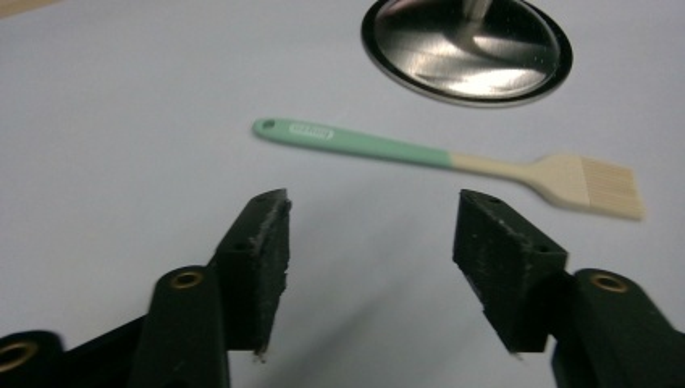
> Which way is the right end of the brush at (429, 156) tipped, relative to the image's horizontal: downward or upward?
down
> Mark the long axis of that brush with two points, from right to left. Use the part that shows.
(650, 196) and (252, 125)
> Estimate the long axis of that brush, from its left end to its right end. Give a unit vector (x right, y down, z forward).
[0.97, 0.19, -0.13]
